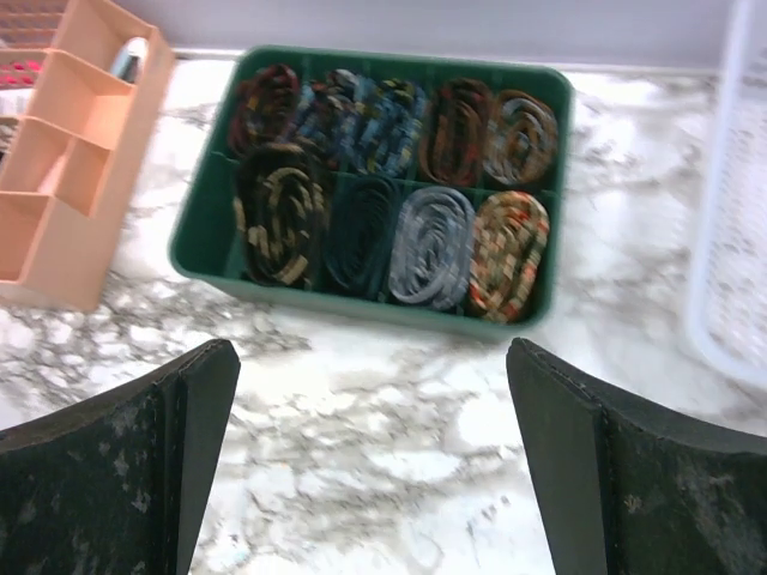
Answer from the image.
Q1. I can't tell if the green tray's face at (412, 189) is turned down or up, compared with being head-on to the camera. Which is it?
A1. up

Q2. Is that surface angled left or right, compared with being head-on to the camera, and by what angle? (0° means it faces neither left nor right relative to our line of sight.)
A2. 4° left

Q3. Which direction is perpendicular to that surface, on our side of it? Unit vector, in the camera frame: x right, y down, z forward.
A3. (-0.11, -0.32, -0.94)

